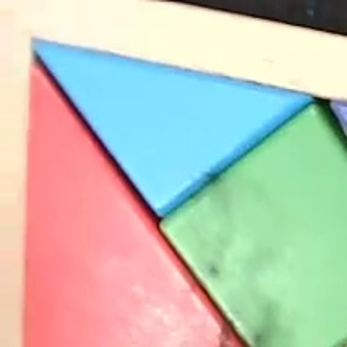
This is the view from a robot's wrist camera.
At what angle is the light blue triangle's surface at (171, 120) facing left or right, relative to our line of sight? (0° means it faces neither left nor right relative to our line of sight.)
29° left
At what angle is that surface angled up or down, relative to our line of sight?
4° up
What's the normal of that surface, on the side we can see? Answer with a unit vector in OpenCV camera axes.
(-0.48, -0.01, -0.88)
